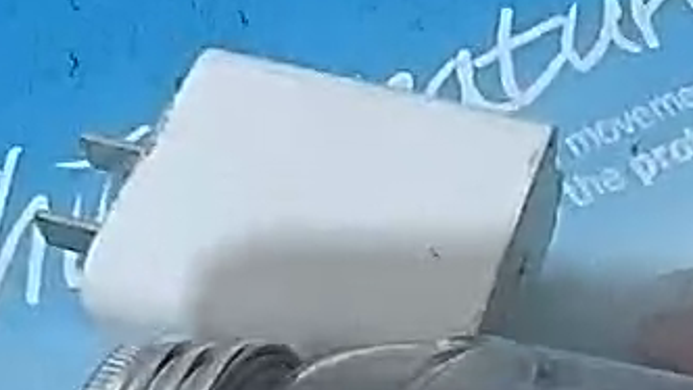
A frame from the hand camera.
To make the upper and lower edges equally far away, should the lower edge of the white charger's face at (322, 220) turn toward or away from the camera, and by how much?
turn it 33° away from the camera
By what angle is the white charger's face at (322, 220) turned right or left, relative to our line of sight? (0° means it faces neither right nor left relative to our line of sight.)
8° left
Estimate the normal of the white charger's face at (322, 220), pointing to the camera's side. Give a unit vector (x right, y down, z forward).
(-0.11, -0.55, -0.83)
